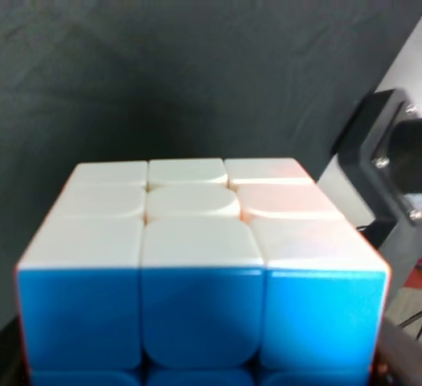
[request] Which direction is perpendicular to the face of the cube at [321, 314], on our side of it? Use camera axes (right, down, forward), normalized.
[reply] x=0.07, y=0.31, z=-0.95
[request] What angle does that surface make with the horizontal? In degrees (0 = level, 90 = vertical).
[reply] 37°.
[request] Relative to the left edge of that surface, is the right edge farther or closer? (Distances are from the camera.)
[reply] Farther.
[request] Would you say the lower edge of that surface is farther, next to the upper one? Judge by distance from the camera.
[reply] Yes.
